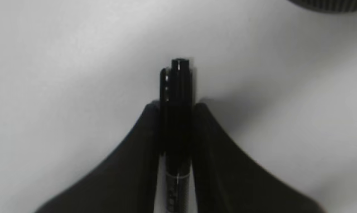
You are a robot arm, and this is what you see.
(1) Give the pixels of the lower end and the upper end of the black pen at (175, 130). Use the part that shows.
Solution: (178, 212) and (174, 59)
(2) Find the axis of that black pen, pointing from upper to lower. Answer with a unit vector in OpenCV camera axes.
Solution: (0.02, 0.96, 0.30)
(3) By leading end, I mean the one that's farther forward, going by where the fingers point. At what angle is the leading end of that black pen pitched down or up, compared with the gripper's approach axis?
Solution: Up by 75°
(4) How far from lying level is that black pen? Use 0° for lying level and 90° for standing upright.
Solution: 0°
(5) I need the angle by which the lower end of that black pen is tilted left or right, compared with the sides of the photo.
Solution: Right by 1°
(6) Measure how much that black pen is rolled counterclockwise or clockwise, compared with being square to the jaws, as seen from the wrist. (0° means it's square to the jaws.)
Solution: Counterclockwise by 1°
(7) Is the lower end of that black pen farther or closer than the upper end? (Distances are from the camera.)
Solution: Farther
